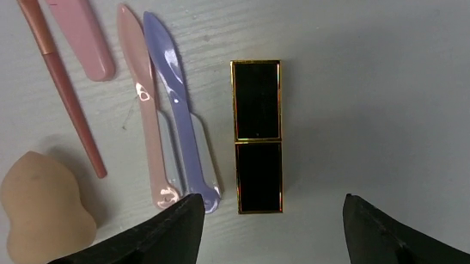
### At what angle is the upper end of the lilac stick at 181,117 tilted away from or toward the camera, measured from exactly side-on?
Toward the camera by 5°

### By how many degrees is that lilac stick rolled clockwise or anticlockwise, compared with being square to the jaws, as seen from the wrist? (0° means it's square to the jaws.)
Anticlockwise by 13°

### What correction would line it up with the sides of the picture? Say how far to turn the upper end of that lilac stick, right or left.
Turn it right by 14°

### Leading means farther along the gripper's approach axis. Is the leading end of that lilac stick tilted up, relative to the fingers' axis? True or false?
True

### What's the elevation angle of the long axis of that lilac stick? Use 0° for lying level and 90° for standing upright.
1°

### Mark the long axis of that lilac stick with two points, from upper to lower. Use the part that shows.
153,10 and 206,213

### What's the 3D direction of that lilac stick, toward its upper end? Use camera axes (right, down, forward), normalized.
(-0.21, -0.97, -0.15)

